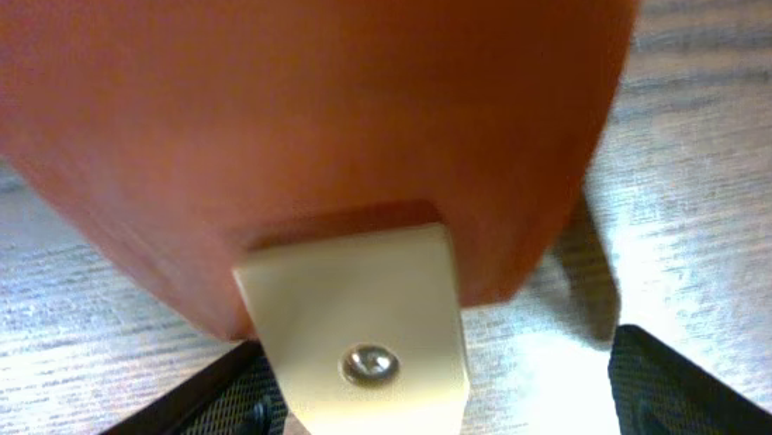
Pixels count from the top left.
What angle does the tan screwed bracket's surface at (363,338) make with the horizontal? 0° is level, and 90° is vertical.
0 deg
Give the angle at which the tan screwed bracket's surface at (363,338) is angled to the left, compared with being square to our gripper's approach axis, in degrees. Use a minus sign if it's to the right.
-3
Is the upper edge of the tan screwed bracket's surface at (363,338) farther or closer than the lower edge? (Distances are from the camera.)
closer
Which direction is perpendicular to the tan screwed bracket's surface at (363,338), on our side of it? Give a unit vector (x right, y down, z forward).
[-0.07, 0.46, -0.89]
